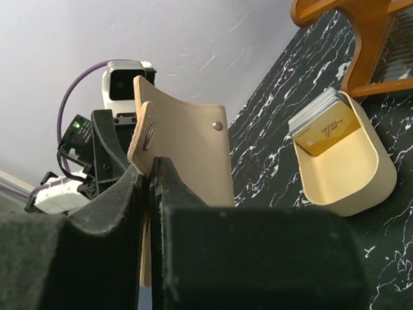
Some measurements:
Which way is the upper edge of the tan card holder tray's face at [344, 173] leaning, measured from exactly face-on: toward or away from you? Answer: Away from me
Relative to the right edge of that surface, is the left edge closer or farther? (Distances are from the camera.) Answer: Farther
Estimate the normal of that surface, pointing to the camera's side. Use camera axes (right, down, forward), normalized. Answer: (-0.77, -0.50, -0.39)
